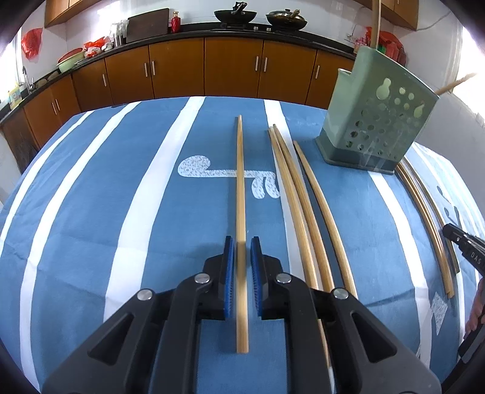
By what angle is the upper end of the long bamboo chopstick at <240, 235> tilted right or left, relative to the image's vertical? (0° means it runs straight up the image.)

left by 1 degree

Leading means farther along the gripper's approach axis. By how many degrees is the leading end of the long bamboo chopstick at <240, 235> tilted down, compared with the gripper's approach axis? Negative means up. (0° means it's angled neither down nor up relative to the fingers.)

-36

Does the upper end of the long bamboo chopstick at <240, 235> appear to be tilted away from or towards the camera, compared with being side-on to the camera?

away

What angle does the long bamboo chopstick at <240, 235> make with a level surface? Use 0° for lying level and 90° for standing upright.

0 degrees

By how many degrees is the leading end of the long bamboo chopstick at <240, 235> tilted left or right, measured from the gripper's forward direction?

left by 1 degree

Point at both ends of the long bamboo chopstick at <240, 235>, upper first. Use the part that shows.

<240, 115> and <242, 353>

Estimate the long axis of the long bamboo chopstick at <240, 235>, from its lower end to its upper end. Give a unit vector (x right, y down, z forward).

[-0.01, -0.78, 0.63]

